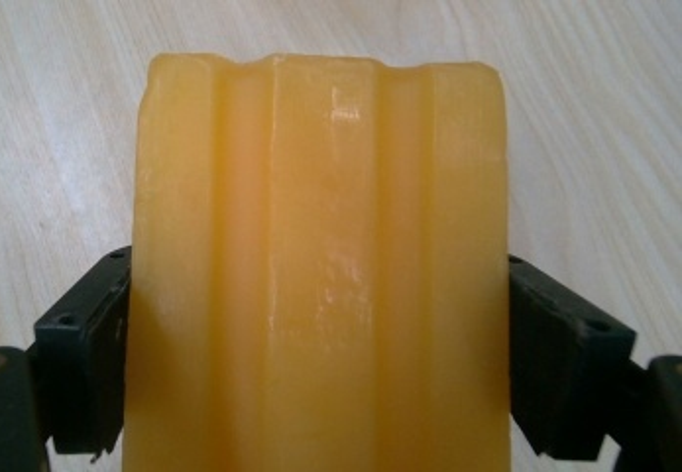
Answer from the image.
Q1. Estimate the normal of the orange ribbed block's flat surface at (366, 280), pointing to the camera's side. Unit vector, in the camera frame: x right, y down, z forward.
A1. [0.24, -0.03, -0.97]

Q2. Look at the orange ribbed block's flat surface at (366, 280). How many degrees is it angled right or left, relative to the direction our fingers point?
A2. right by 4°

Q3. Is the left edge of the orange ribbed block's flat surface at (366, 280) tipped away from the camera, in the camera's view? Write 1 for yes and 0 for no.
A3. 0

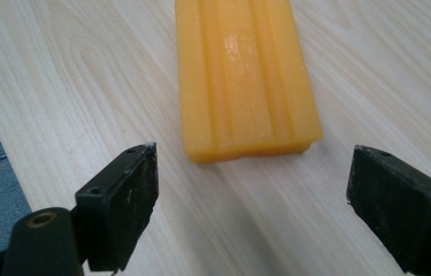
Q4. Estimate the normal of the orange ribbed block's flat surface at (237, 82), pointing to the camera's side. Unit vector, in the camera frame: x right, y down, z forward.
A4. [-0.03, -0.30, -0.95]

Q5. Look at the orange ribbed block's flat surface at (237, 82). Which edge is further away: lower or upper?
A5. upper

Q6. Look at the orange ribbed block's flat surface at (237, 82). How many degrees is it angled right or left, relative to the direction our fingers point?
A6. right by 1°

